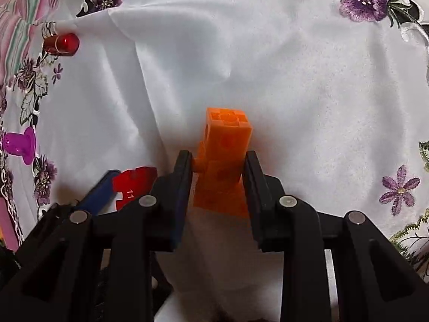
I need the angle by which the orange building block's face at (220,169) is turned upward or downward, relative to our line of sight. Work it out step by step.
Normal (right, down, forward): x=-0.03, y=0.50, z=-0.86
Result: down by 32°
